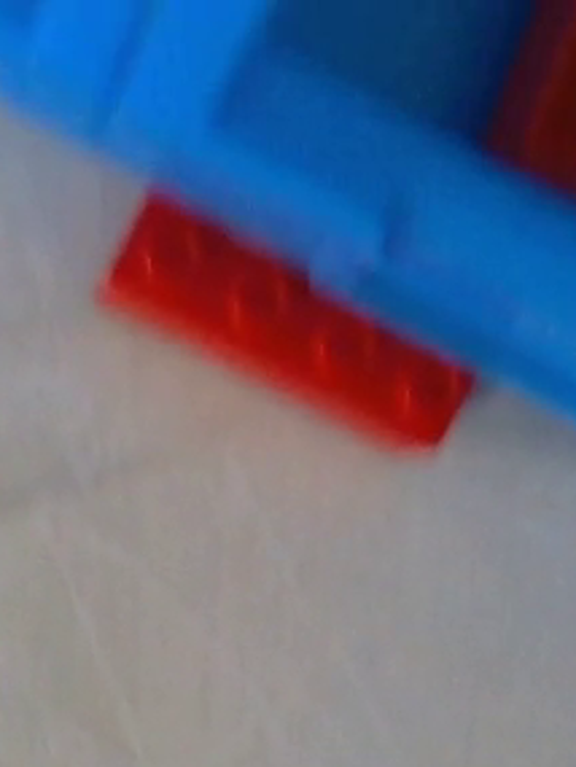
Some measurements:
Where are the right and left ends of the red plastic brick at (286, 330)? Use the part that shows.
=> (449, 428) and (128, 236)
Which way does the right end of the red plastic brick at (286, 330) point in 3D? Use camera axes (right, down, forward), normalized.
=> (0.83, 0.52, 0.21)
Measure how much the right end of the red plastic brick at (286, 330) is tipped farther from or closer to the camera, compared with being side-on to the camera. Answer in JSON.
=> {"direction": "farther", "degrees": 11}
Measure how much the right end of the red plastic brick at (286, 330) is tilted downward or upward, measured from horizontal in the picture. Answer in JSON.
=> {"direction": "down", "degrees": 31}
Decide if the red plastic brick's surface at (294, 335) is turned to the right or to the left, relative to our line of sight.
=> Right.
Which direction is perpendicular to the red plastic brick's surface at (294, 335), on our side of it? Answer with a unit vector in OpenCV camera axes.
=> (0.24, 0.01, -0.97)
